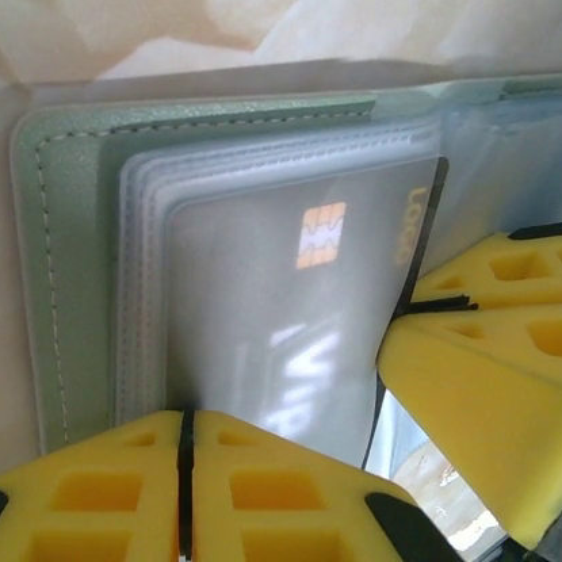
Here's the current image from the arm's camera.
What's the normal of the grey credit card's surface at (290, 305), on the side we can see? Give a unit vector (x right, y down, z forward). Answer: x=0.64, y=0.42, z=-0.65
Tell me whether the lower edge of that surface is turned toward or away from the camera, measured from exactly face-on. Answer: away from the camera
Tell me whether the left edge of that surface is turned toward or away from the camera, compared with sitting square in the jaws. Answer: toward the camera
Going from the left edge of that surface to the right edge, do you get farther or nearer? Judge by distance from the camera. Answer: farther
